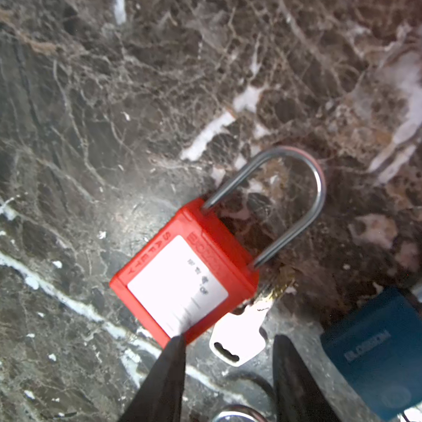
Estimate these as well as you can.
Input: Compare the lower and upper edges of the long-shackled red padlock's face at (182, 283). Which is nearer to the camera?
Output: The upper edge.
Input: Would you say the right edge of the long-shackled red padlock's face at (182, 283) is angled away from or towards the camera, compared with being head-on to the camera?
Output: Towards the camera.
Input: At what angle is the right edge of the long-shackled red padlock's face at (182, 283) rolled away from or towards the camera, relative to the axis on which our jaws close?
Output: Towards the camera by 11°.
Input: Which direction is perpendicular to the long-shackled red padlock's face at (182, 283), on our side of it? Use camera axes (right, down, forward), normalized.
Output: (-0.25, 0.21, -0.95)
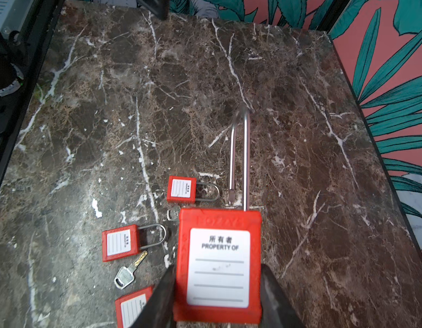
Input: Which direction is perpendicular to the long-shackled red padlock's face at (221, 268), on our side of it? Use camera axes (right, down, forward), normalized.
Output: (-0.01, -0.15, -0.99)
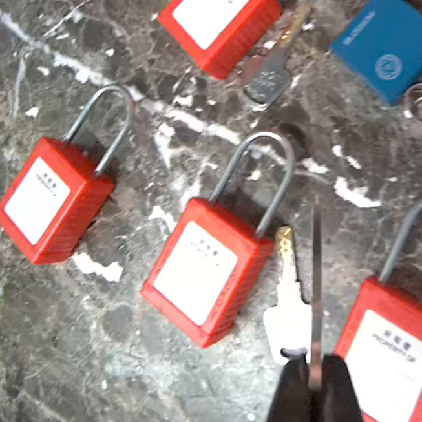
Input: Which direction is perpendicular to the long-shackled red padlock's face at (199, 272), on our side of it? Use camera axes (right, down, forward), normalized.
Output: (-0.46, -0.04, -0.88)
